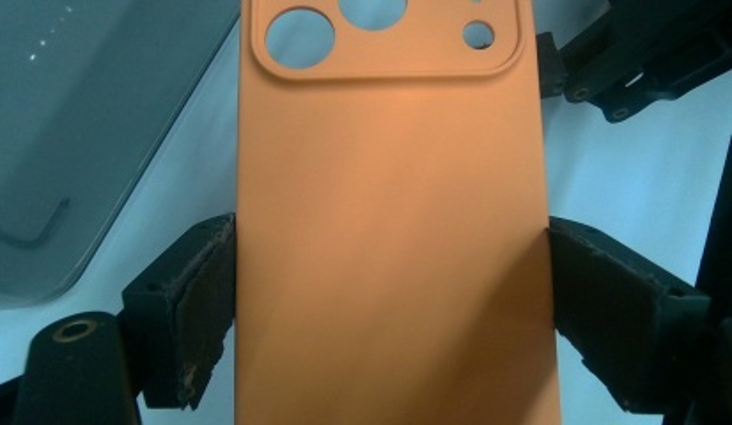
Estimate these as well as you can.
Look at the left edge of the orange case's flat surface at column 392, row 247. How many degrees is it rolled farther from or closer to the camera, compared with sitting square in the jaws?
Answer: 1 degree farther
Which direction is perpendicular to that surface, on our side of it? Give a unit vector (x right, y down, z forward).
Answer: [0.01, -0.04, -1.00]
